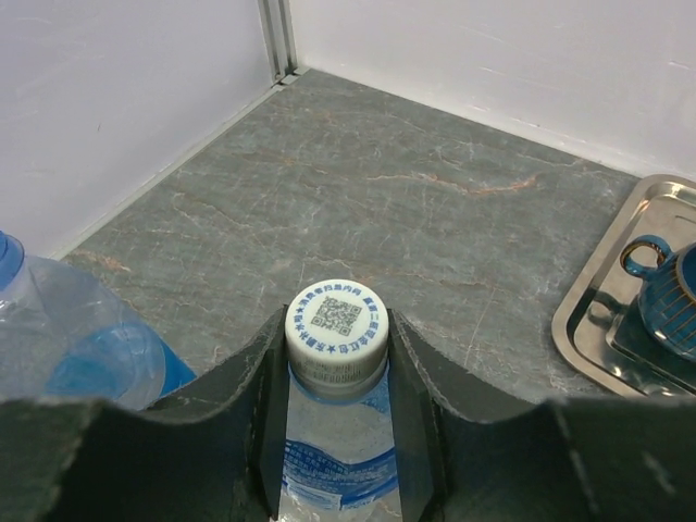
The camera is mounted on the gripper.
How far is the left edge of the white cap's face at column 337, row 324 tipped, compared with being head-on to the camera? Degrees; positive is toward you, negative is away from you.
1
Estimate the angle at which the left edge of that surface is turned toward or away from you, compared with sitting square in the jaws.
Toward me by 2 degrees.
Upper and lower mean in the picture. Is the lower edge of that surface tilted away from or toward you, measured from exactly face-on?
Toward me.
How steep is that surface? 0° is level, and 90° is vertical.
7 degrees.
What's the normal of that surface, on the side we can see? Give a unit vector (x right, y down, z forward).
(0.04, -0.66, -0.75)
